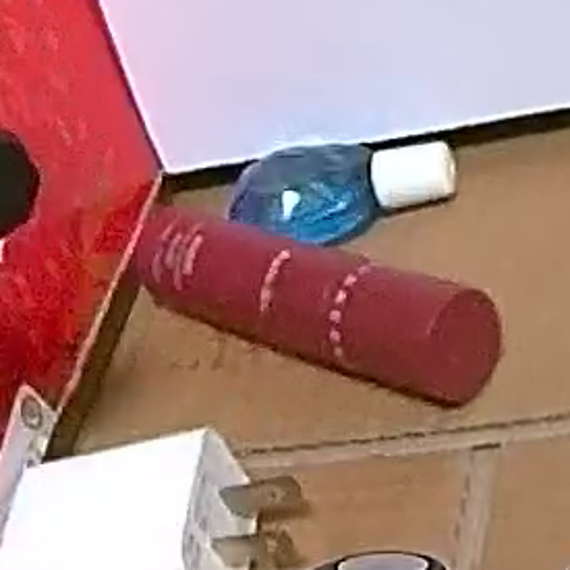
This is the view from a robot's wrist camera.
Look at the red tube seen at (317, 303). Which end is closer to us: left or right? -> right
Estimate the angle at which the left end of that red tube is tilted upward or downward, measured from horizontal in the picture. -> up by 19 degrees
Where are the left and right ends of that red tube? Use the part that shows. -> (139, 240) and (497, 362)
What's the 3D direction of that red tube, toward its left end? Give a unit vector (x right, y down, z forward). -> (-0.68, -0.22, 0.70)
